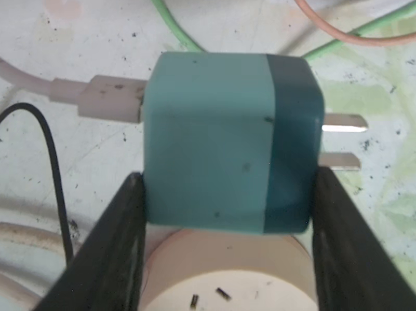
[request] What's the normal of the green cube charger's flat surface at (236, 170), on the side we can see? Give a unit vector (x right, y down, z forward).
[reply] (-0.06, 0.56, -0.83)
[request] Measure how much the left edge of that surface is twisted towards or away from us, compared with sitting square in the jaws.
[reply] away from us by 1 degree
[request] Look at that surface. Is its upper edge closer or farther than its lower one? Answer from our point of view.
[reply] closer
